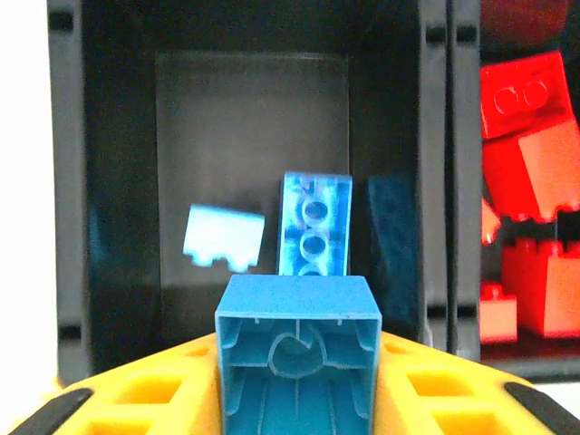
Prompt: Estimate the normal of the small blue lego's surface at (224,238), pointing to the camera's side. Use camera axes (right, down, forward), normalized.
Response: x=0.15, y=0.08, z=-0.99

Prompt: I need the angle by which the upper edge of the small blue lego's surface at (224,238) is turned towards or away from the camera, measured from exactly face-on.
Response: 8° towards

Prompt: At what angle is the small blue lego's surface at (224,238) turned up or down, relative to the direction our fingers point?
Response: 21° up

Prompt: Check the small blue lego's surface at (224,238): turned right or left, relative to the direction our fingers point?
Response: right

